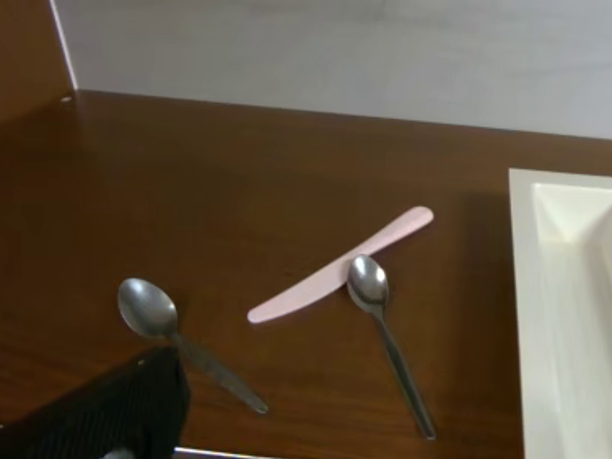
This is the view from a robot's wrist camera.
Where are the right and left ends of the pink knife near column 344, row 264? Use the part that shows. column 428, row 207 and column 253, row 327
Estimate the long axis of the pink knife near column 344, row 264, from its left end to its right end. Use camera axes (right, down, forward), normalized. (0.75, -0.44, 0.50)
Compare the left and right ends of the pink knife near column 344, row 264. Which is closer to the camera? left
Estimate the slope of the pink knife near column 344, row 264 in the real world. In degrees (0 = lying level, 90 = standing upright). 1°
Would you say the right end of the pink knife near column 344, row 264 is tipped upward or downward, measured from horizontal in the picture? up
